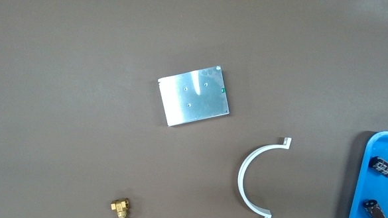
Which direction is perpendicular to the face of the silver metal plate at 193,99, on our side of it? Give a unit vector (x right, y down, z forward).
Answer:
x=0.01, y=-0.04, z=-1.00
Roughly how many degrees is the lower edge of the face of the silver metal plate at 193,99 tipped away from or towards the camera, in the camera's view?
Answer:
4° towards
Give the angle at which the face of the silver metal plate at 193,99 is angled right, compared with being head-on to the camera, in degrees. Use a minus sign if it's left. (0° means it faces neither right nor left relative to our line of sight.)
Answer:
0
